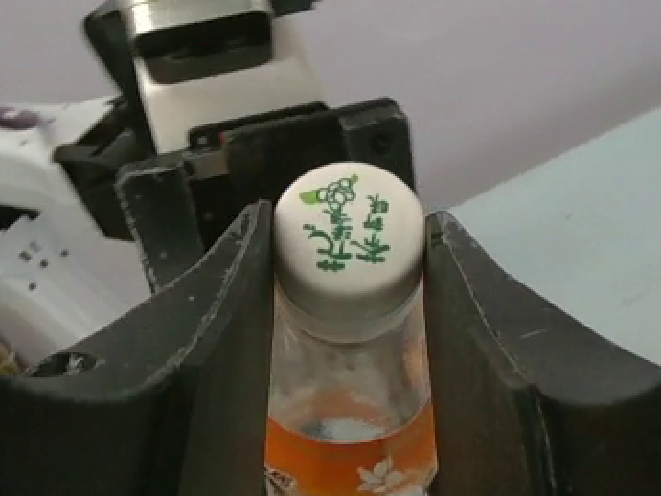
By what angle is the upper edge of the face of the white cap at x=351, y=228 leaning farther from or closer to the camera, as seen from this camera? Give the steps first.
Normal (right, down, forward): (0.01, -0.35, -0.94)
Result: farther by 22 degrees
